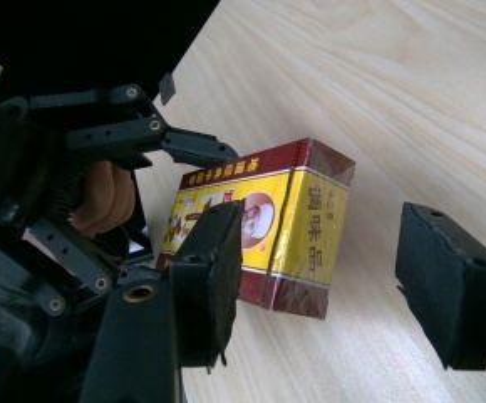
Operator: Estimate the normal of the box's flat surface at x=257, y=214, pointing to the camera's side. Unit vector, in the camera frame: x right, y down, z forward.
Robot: x=-0.82, y=-0.32, z=-0.48
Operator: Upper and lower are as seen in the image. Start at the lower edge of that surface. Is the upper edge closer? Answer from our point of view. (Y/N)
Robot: N
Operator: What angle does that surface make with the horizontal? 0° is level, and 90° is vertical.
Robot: 9°
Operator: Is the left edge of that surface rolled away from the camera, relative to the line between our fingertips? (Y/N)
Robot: Y
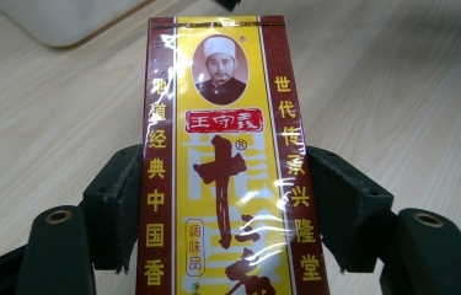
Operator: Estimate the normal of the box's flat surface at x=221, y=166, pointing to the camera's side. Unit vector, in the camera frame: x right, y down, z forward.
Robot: x=0.10, y=-0.35, z=-0.93
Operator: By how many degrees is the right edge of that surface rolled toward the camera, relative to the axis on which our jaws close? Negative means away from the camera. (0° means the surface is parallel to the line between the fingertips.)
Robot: 0
